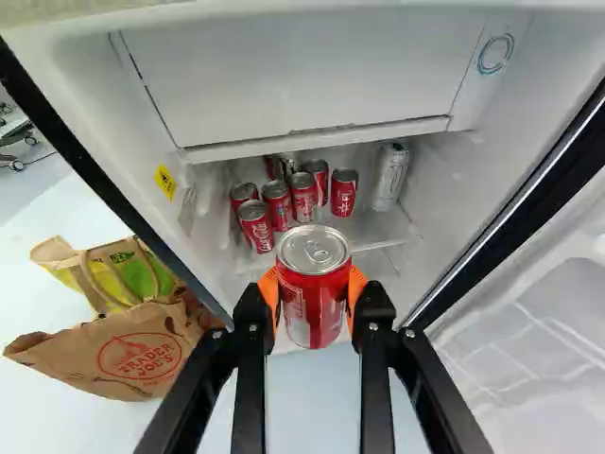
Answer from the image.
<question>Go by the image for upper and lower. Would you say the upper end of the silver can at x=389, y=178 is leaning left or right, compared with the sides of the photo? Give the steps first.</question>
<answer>Ends: upper x=398, y=143; lower x=381, y=211
Result: Right.</answer>
